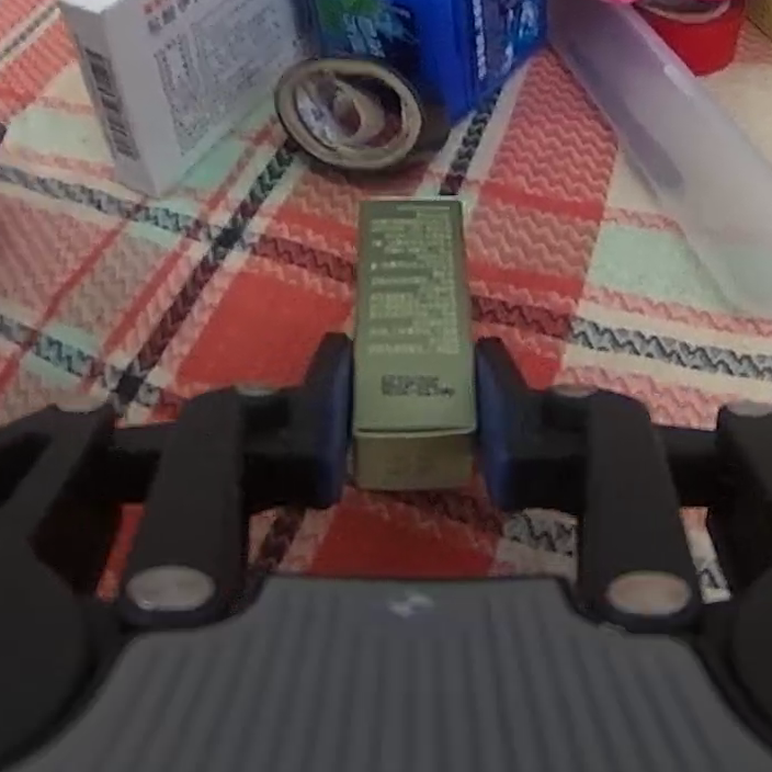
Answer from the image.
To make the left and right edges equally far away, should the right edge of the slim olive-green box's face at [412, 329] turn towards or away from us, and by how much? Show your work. Normal (right, down, forward): [-0.09, -0.64, -0.76]
Result: turn it away from us by 5°
